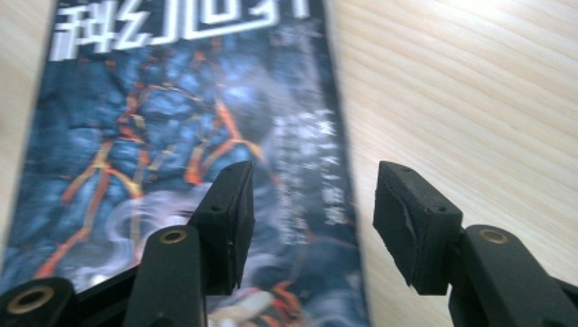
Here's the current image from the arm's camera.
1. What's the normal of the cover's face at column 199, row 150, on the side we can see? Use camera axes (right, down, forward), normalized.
[-0.11, -0.28, -0.95]
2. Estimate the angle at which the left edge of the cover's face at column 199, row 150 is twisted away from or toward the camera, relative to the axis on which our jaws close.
7° away from the camera
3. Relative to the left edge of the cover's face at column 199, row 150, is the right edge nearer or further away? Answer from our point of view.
nearer
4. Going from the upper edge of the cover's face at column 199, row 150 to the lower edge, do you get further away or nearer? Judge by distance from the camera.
nearer
